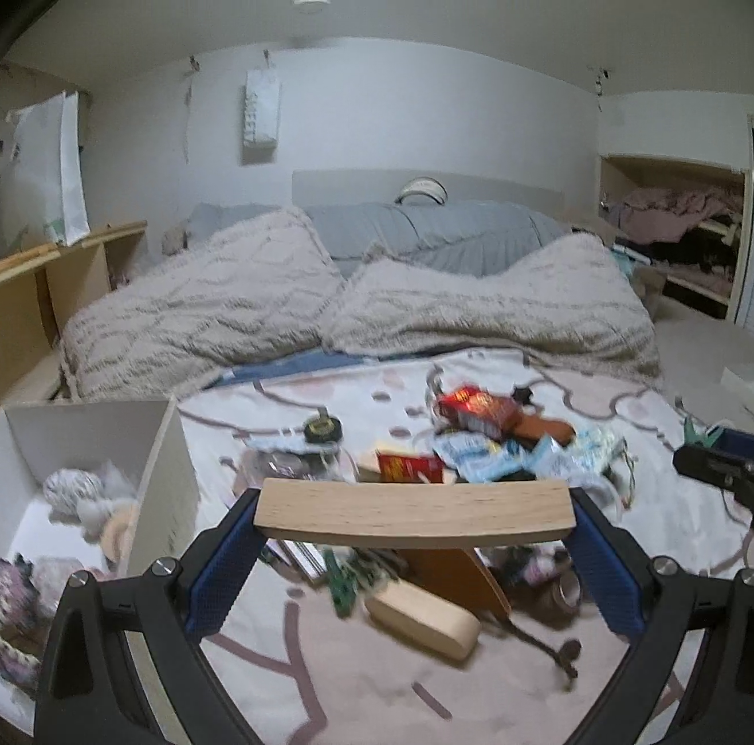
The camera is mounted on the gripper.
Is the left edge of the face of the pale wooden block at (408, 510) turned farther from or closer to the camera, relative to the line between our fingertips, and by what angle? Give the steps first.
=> Normal (right, down, forward): (-0.09, -0.73, -0.67)
Line between the fingertips: (1.00, 0.00, -0.08)
Result: farther from the camera by 2 deg
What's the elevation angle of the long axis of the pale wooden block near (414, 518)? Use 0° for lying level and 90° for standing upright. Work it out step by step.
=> Ends: left (255, 507); right (574, 510)
Axis, right to left (right, down, forward): (-0.99, 0.00, 0.13)
Up: (-0.03, -0.88, -0.48)
Result: 2 deg
